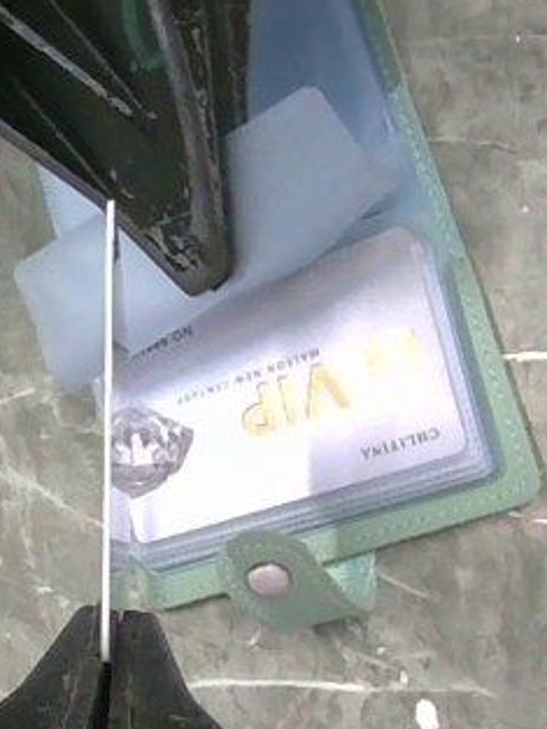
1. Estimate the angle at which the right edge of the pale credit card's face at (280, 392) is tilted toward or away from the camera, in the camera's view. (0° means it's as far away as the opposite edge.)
toward by 18 degrees
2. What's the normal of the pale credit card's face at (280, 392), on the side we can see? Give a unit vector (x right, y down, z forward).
x=-0.31, y=-0.15, z=-0.94
